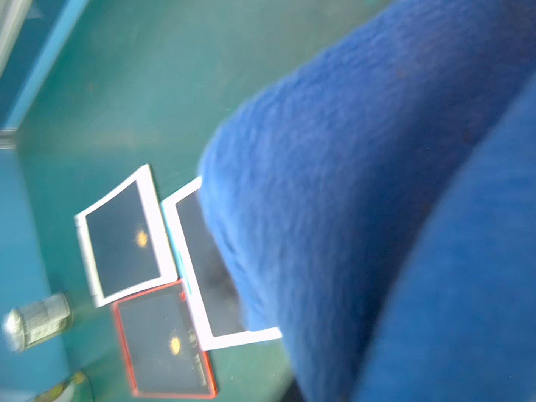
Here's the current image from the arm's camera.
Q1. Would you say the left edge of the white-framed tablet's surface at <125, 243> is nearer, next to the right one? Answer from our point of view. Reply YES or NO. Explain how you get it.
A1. Normal (right, down, forward): [-0.71, 0.17, -0.69]
Result: NO

